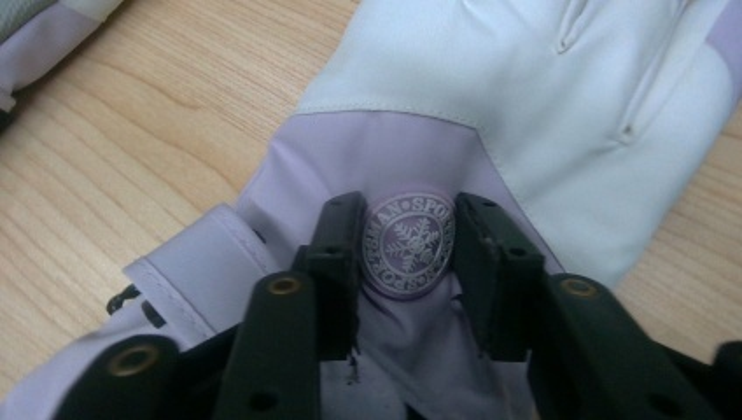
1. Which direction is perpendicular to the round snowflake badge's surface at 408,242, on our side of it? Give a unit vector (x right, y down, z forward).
(0.10, -0.15, -0.98)
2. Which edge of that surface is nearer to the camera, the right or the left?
Left
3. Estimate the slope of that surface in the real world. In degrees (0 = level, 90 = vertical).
11°
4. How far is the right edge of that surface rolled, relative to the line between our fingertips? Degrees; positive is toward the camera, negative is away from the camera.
-5
